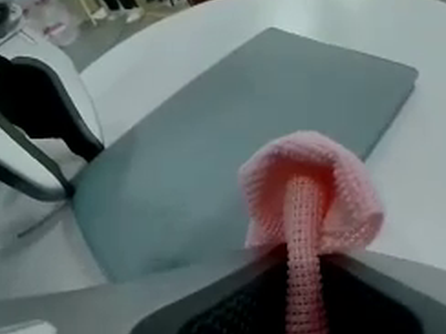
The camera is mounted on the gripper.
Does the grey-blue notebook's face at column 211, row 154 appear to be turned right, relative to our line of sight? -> no
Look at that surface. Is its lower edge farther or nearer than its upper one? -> nearer
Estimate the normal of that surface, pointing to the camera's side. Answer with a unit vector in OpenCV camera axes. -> [-0.36, -0.54, -0.76]
